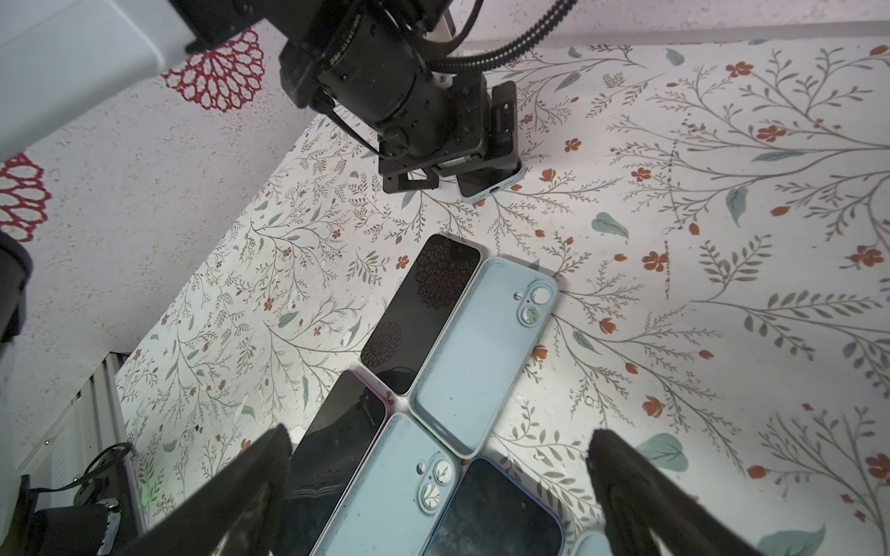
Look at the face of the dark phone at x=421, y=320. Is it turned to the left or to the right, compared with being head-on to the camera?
left
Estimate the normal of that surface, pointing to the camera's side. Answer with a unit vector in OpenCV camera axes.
(-0.43, -0.41, -0.81)
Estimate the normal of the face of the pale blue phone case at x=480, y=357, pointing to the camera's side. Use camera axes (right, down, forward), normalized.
(-0.43, -0.43, -0.79)
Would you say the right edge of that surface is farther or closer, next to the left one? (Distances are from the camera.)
closer
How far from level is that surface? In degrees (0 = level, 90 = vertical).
1°
